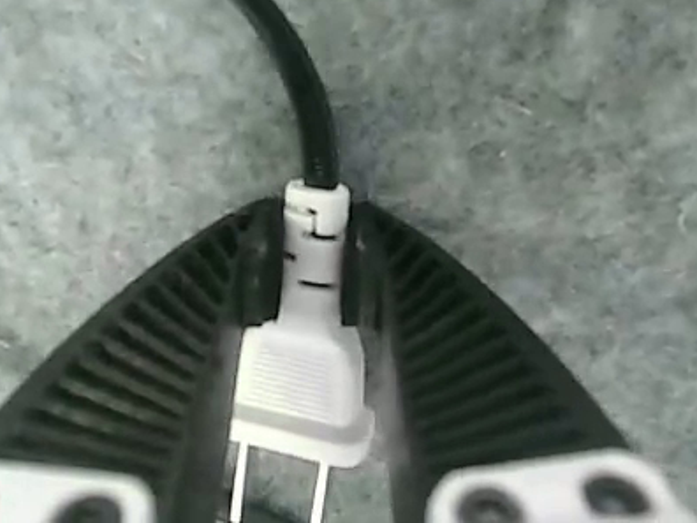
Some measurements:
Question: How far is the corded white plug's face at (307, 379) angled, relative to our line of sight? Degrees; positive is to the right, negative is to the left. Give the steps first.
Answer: Normal (right, down, forward): (-0.04, 0.36, -0.93)
Result: -5

